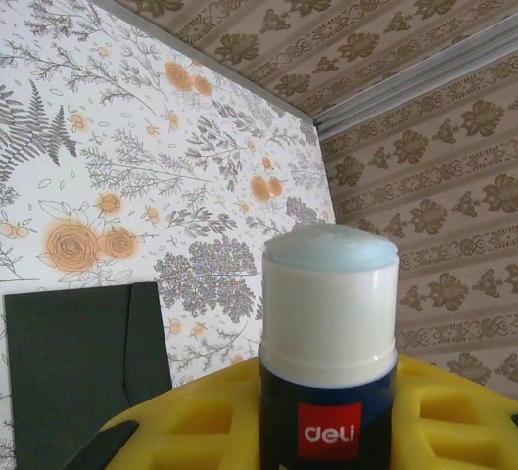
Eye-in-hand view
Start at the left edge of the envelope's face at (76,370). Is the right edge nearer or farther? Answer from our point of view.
Farther
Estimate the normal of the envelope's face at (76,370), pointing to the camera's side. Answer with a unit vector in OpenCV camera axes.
(0.73, -0.27, -0.63)
